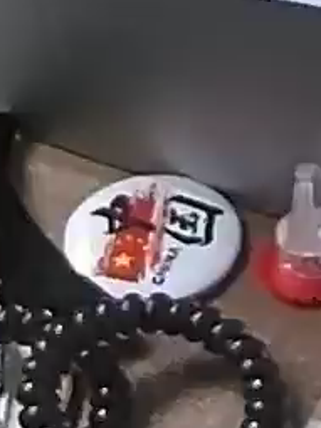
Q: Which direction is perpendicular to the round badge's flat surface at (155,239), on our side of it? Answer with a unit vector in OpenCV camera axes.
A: x=-0.10, y=-0.70, z=-0.71
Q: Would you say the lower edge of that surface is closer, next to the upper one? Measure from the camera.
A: yes
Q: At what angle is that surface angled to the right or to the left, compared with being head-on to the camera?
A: 8 degrees left
